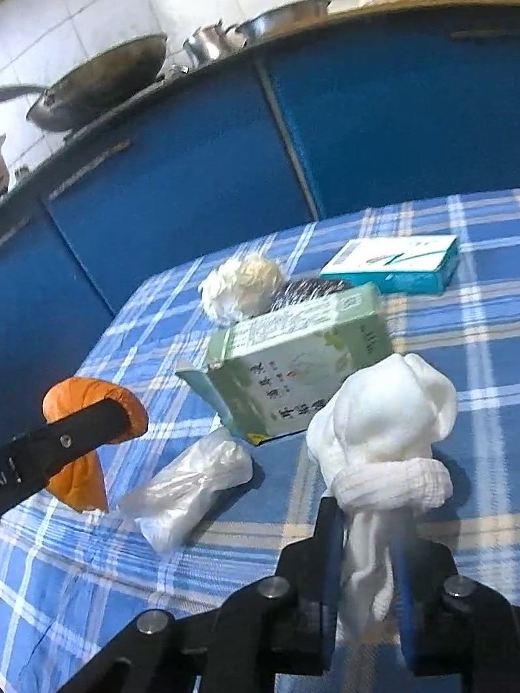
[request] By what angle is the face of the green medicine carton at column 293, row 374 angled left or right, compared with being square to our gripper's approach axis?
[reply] right by 5 degrees
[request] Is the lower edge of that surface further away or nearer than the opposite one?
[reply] further away
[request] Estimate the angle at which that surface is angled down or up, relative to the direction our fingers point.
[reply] down by 29 degrees
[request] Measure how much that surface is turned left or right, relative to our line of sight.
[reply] left by 5 degrees
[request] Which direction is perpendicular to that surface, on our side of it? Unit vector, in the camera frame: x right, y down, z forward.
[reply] [-0.13, 0.58, -0.81]
